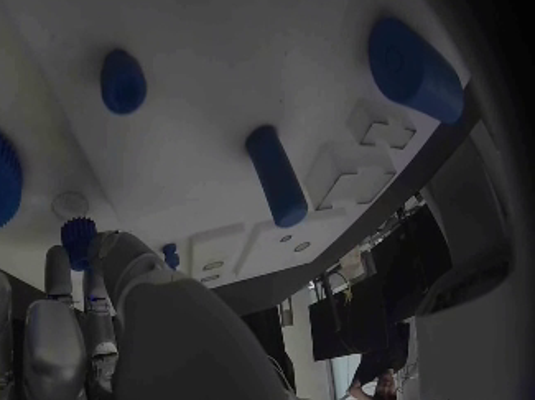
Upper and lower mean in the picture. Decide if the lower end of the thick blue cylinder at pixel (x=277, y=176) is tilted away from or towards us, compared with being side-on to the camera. towards us
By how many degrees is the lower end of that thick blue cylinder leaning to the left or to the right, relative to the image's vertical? to the right by 22°
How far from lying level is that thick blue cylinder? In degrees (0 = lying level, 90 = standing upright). 89°
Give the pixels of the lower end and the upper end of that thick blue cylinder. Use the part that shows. (x=295, y=224) and (x=256, y=128)
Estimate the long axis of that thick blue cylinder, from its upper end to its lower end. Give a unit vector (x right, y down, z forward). [0.36, 0.84, -0.40]
